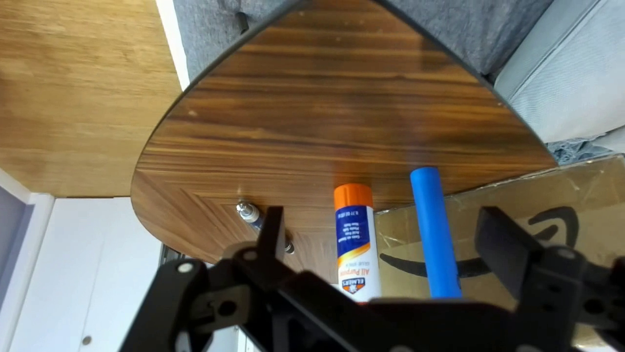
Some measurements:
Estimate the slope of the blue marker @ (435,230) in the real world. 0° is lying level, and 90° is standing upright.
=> 89 degrees
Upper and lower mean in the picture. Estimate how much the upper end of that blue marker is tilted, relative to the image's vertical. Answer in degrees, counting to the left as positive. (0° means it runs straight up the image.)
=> 11
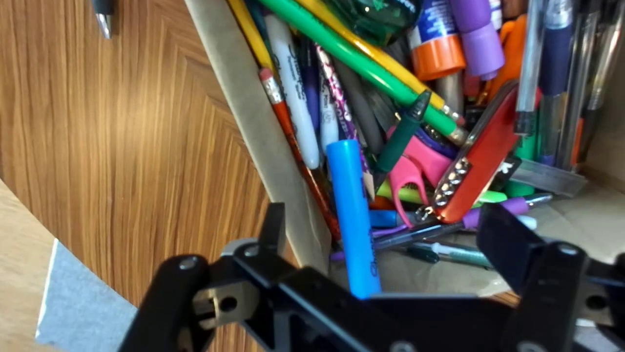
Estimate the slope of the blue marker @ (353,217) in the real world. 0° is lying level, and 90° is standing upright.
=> 20 degrees
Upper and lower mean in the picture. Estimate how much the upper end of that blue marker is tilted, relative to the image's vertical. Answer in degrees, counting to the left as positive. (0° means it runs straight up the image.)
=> 9
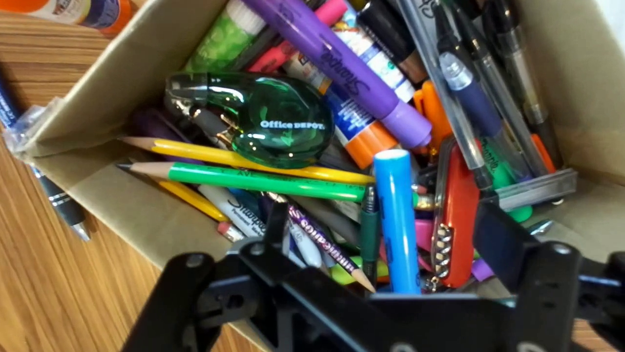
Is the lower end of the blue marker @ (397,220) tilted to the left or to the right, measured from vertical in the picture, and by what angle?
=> 7 degrees right
